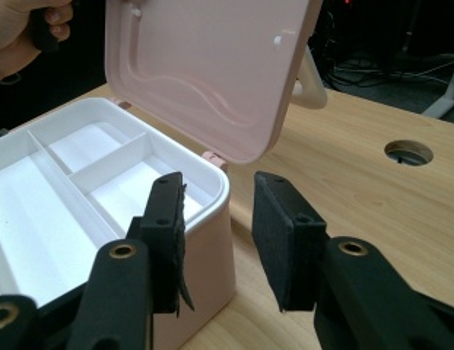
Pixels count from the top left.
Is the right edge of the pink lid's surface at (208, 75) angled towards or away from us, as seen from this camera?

Towards

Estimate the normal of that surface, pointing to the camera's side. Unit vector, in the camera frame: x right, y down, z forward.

[-0.67, 0.18, -0.72]

